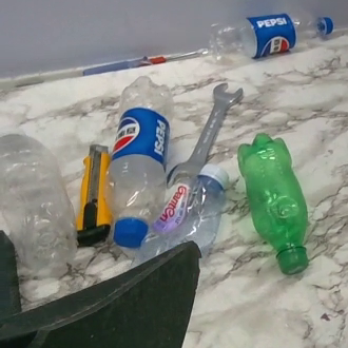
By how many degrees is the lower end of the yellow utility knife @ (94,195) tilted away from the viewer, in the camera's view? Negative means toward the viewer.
-44
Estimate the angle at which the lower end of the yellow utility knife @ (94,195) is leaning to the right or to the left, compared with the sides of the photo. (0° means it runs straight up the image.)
4 deg left
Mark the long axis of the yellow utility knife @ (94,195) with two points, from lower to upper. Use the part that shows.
(91,246) and (98,145)
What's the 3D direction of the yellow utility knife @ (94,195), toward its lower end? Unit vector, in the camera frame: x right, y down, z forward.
[0.05, 0.69, -0.72]
